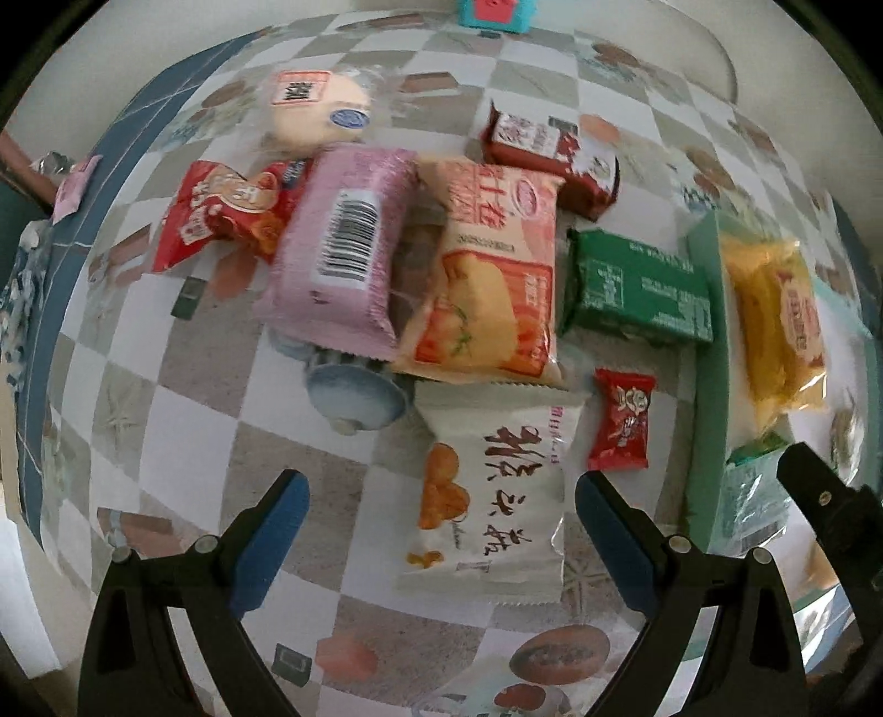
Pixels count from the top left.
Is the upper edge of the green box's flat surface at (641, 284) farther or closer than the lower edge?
Farther.
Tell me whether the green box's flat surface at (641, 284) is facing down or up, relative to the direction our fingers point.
Up.
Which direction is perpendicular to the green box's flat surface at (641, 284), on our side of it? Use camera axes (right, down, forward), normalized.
(-0.02, -0.27, -0.96)
